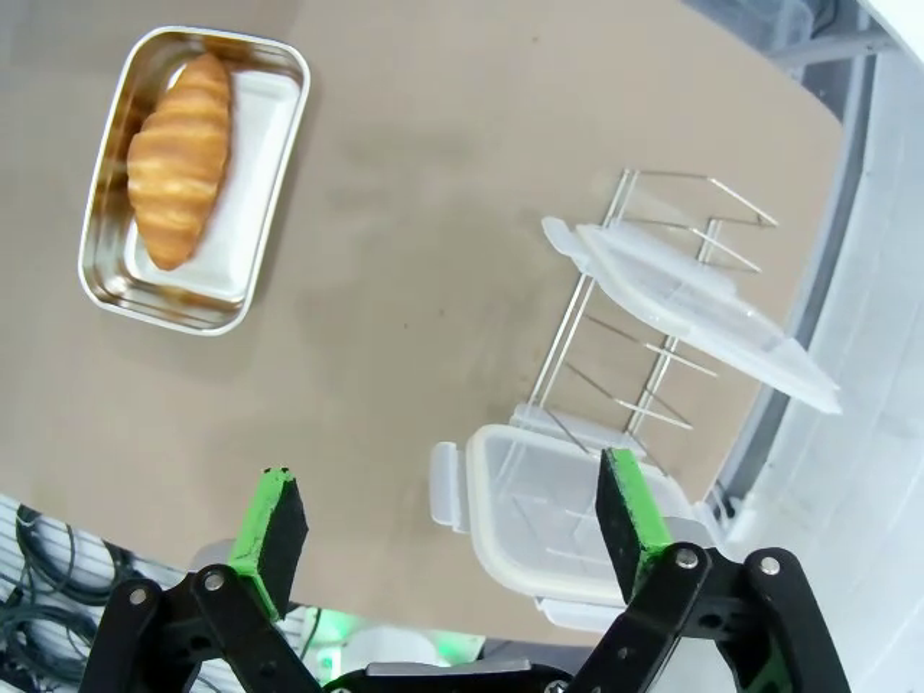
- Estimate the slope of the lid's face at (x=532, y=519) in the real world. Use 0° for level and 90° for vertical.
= 74°
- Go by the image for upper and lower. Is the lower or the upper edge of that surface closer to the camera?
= lower
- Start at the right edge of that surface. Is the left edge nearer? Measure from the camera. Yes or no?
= yes
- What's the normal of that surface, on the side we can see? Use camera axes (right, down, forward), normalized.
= x=0.47, y=-0.80, z=-0.39
